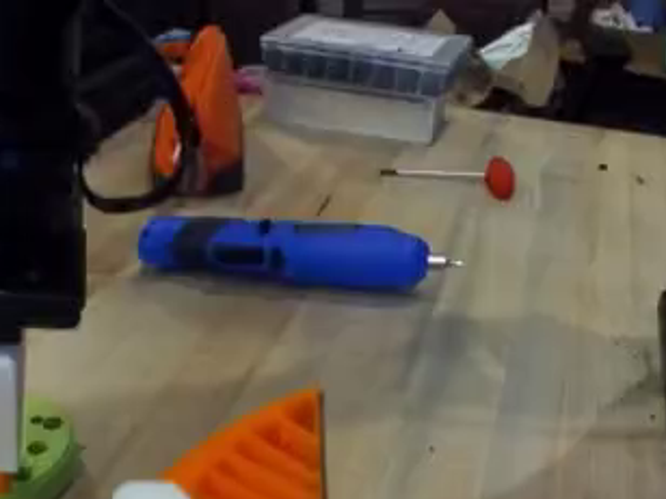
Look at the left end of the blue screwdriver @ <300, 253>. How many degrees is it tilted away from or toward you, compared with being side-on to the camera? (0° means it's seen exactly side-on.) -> 7° away
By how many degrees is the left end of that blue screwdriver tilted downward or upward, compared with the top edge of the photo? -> 4° up
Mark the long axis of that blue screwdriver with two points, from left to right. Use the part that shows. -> <139, 240> and <459, 265>
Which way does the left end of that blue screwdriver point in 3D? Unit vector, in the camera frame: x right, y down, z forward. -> x=-0.99, y=-0.08, z=0.08
